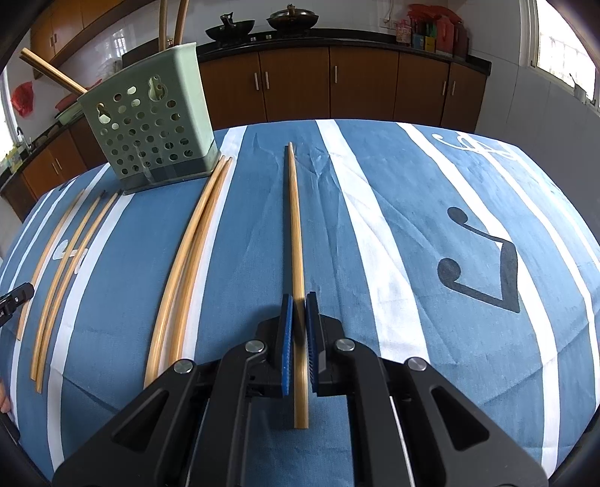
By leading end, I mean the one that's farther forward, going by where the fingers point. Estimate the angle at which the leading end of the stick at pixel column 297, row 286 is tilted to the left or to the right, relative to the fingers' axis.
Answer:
3° to the left.
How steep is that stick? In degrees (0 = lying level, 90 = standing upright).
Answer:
0°.
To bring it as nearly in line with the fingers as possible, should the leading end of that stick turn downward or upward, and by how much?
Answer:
Turn it 36° downward.
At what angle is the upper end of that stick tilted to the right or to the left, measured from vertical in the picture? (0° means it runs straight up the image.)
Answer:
2° to the left.
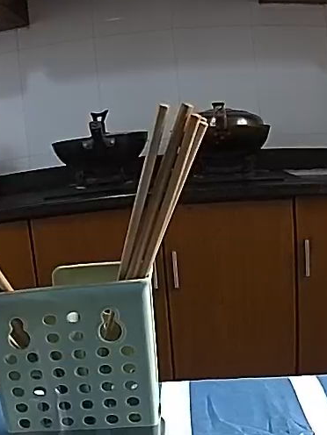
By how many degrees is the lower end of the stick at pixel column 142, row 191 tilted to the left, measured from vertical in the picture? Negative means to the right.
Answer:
14
